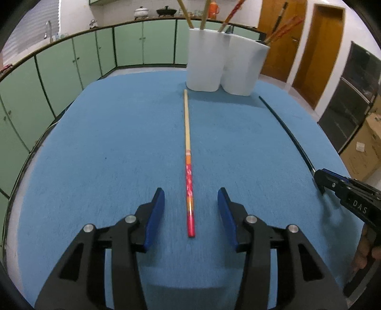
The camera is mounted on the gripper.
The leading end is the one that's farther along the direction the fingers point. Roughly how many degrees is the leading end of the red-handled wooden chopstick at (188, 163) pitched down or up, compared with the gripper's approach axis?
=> 36 degrees up.
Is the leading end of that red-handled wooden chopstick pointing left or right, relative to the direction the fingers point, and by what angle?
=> 3 degrees left.
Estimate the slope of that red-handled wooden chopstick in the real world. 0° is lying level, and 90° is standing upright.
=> 0 degrees.
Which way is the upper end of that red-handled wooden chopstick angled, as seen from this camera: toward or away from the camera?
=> Away from the camera.
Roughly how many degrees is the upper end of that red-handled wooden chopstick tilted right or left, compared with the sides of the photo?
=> 2 degrees left.
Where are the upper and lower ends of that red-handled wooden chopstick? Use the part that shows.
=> (185, 89) and (191, 237)
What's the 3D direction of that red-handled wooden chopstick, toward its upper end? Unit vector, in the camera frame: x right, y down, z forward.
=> [-0.04, -0.77, 0.63]
